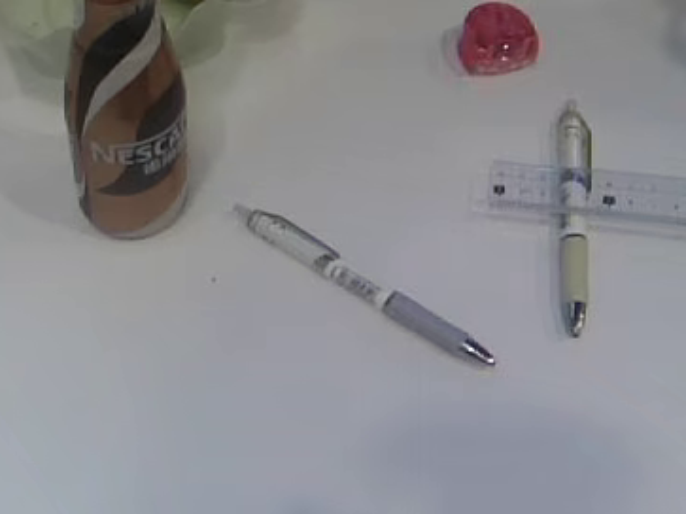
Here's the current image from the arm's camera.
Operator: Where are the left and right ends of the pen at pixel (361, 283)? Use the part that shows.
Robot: (236, 206) and (492, 365)
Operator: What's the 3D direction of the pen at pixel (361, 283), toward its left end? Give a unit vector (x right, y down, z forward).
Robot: [-0.80, -0.52, 0.31]
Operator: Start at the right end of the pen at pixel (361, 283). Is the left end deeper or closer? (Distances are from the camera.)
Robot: Deeper
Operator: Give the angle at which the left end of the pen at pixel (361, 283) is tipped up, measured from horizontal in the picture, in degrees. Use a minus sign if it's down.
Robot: 32
